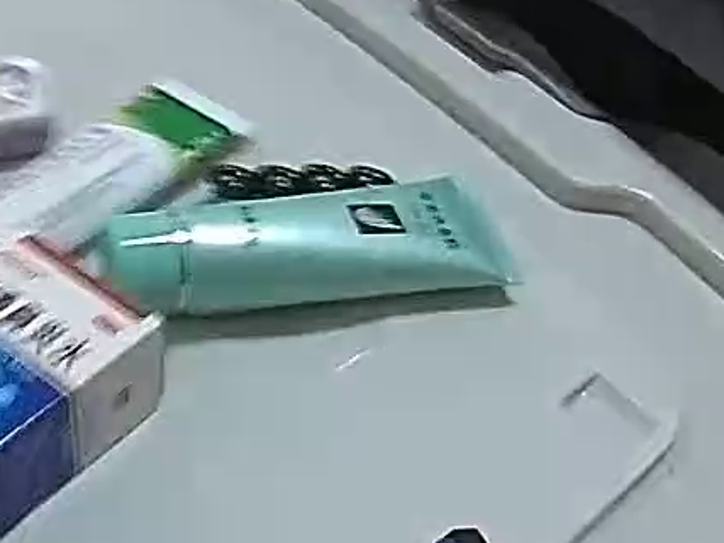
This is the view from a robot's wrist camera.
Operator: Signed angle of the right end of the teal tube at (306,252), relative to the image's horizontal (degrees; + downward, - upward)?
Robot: -6
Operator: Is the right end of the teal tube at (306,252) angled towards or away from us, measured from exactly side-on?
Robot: away from us
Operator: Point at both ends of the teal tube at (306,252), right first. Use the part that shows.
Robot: (512,229) and (99,276)
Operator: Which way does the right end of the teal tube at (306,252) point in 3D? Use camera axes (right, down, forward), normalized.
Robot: [0.89, -0.11, 0.44]
